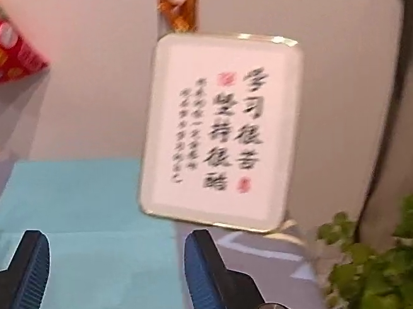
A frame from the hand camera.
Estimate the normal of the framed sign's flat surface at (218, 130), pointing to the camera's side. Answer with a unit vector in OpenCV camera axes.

x=-0.14, y=0.06, z=-0.99

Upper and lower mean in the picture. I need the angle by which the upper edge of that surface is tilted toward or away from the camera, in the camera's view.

0°

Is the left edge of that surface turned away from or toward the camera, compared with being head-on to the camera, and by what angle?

away by 6°

